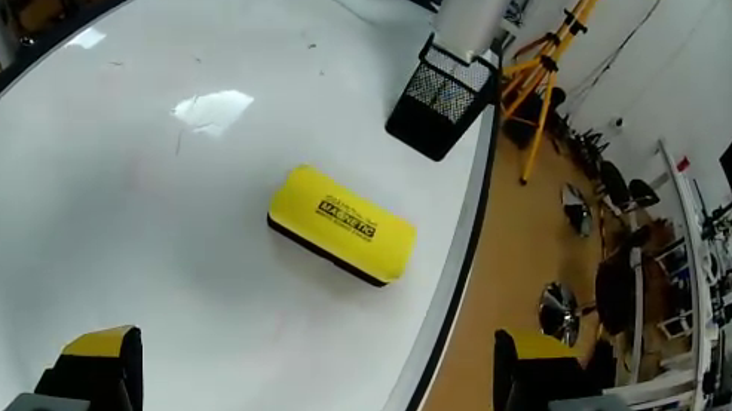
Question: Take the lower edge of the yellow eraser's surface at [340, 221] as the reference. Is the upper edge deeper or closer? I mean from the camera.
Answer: deeper

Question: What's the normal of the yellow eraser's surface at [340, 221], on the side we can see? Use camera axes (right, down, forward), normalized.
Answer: [0.30, -0.43, -0.85]

